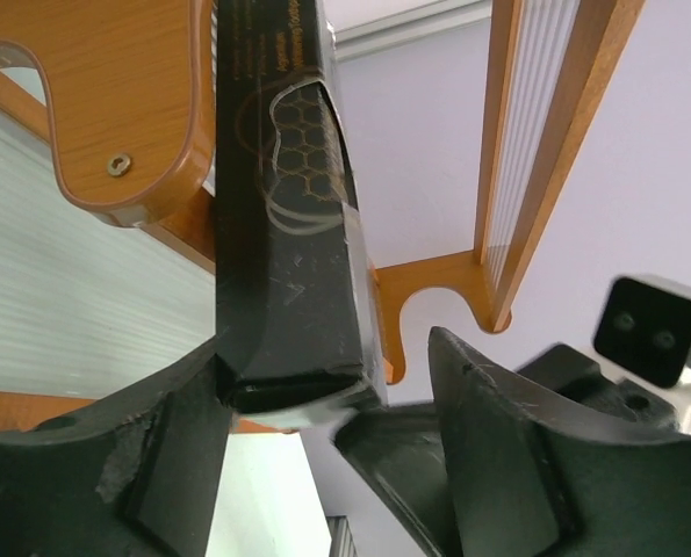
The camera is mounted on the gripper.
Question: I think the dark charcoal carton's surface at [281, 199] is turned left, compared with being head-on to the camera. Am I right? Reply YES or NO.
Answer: YES

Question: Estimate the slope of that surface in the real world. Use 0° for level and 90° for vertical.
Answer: 87°

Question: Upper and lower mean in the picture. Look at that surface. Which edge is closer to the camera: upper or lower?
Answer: Lower

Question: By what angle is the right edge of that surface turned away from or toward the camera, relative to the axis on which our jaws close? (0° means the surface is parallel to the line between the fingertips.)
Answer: 9° toward

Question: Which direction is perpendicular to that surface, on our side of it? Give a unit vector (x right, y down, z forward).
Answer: [-0.15, -0.28, -0.95]

